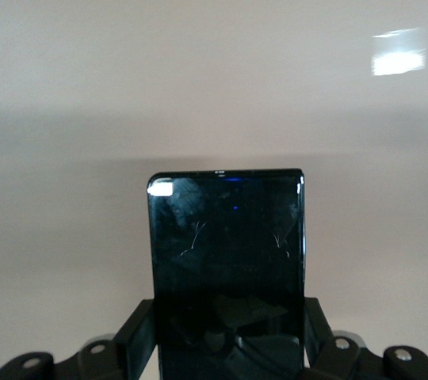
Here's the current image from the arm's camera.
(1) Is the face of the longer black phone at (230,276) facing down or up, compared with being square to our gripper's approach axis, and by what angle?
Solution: 1° down
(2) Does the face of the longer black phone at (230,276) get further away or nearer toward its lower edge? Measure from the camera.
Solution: further away
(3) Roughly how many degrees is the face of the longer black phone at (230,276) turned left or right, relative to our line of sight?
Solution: 4° left
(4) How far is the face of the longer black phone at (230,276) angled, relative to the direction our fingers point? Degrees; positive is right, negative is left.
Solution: 0
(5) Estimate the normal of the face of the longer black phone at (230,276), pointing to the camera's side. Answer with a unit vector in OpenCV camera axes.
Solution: [-0.12, 0.10, -0.99]
